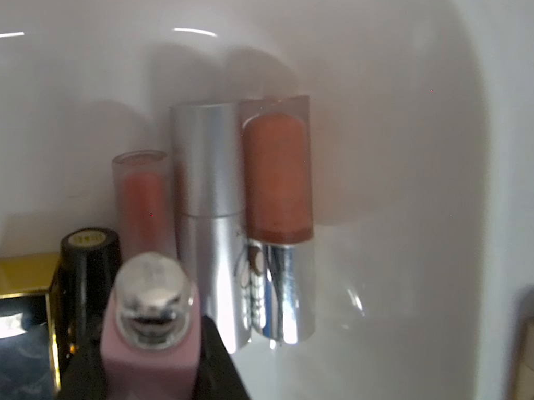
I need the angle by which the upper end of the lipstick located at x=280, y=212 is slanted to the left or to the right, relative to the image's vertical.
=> 2° left.
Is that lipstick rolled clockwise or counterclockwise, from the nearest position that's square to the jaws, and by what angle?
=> 4° CCW.
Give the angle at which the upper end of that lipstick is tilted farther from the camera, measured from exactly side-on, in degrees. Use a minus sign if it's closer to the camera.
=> -19
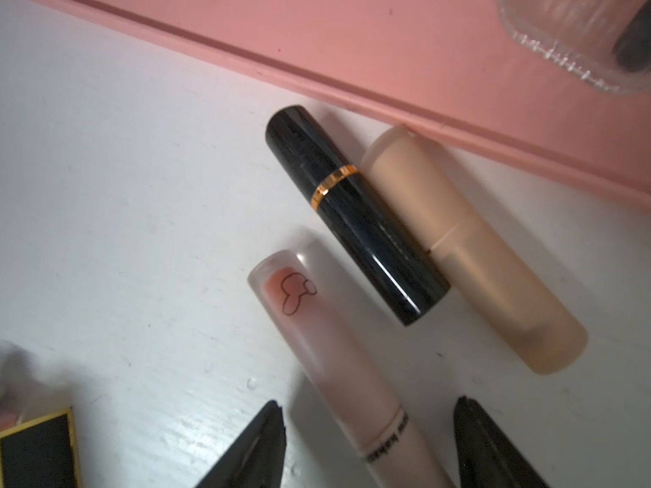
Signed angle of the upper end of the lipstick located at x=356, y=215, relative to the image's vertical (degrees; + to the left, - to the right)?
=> 38
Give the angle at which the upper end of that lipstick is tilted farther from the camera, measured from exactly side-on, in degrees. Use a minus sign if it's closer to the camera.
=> 17
